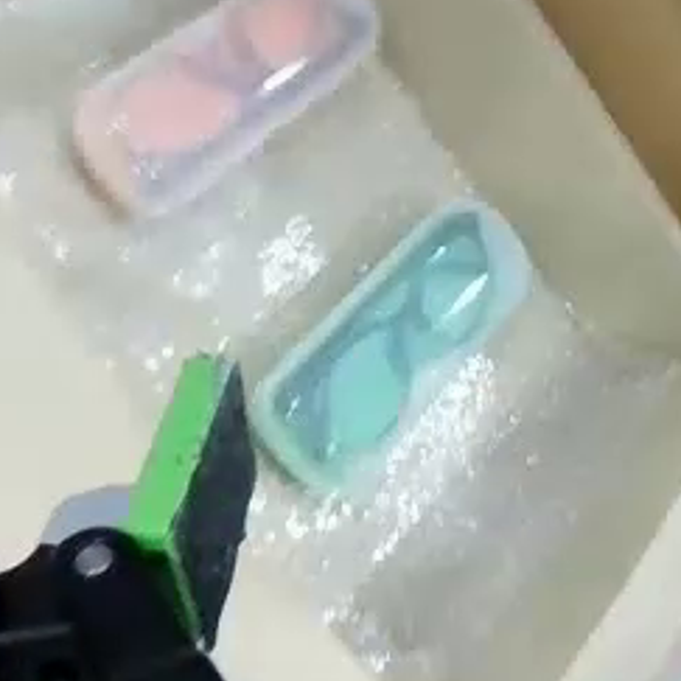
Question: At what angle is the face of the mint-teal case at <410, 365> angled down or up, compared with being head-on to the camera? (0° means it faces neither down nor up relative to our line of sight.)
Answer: 0 degrees.

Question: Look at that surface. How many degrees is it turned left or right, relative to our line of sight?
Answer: 35 degrees right.

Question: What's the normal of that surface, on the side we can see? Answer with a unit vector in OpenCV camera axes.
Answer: [0.51, -0.01, -0.86]

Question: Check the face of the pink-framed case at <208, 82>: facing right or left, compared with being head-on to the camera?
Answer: Right.

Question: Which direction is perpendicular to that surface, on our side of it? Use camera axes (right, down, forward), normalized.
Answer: [0.47, 0.01, -0.88]

